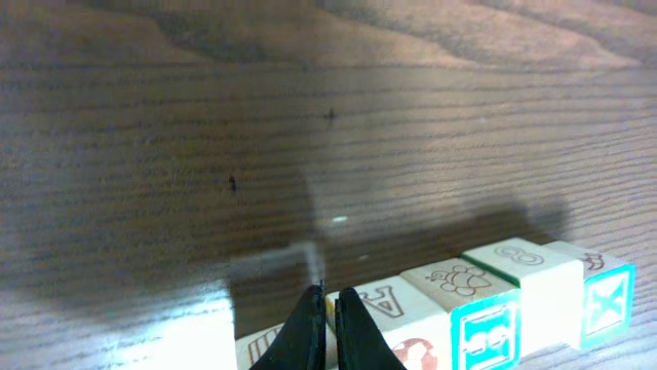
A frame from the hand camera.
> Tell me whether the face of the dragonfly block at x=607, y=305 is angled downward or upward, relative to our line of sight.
Downward.
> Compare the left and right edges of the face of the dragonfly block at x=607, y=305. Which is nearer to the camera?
The left edge.
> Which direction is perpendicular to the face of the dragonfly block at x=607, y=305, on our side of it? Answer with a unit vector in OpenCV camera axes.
x=0.35, y=0.12, z=-0.93
